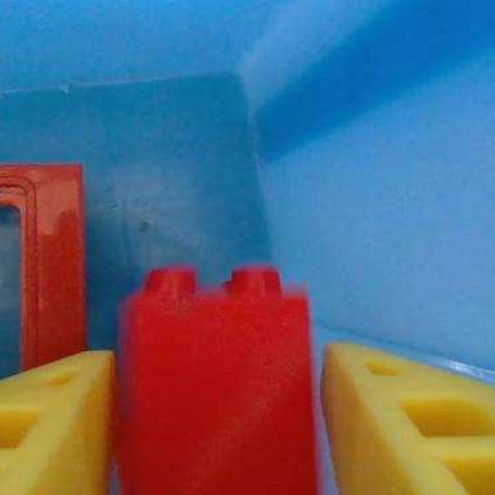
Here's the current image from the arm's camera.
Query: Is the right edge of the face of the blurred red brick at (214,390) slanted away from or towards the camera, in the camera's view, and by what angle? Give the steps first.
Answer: Normal (right, down, forward): x=0.18, y=-0.04, z=-0.98
Result: 7 degrees away
